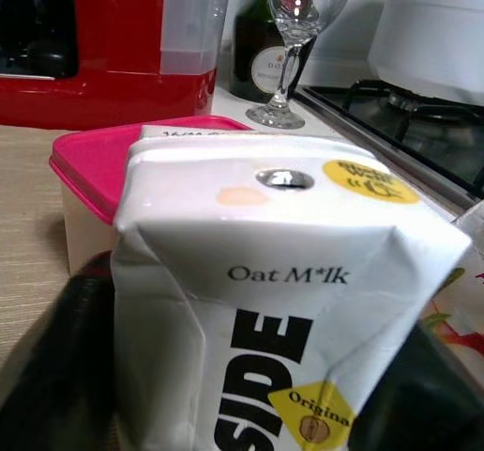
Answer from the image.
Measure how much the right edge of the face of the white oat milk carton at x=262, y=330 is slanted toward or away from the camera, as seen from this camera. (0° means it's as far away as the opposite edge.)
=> 4 degrees away from the camera
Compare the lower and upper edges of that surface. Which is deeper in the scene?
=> The lower edge
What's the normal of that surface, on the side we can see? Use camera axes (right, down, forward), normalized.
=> (0.03, 0.36, -0.93)
